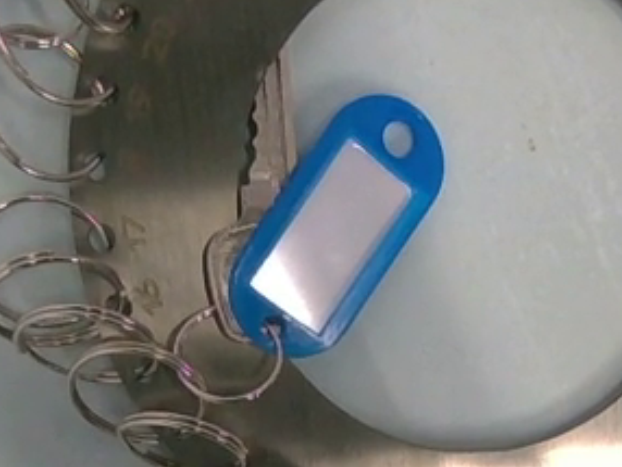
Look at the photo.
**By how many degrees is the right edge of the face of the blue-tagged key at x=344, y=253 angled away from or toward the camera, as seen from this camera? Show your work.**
Normal (right, down, forward): (0.08, -0.06, -1.00)
Result: 7 degrees away

